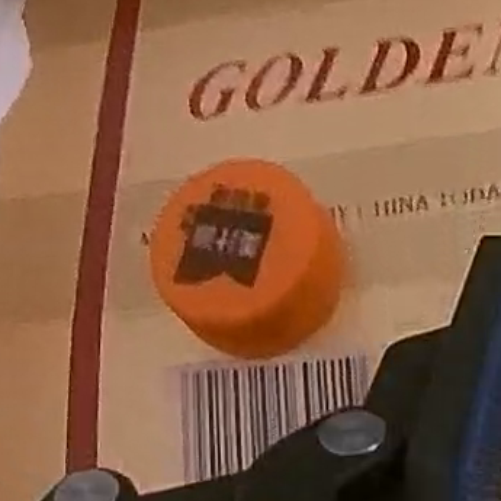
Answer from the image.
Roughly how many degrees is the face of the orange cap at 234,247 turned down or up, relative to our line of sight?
21 deg up
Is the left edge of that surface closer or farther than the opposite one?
Farther
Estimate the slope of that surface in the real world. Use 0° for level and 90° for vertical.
4 deg
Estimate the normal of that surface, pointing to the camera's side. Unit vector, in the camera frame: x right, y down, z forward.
x=-0.29, y=-0.33, z=-0.90
